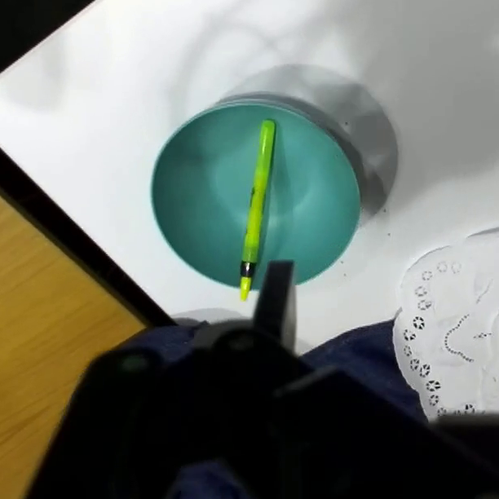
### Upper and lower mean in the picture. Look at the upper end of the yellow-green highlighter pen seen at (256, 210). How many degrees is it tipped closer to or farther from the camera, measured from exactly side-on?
closer by 2°

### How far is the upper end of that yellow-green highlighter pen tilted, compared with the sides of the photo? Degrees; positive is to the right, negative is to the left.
9

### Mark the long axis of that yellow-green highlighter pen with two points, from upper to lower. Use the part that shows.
(270, 120) and (242, 300)

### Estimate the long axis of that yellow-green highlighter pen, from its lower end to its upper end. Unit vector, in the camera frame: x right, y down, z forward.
x=0.14, y=-0.98, z=-0.11

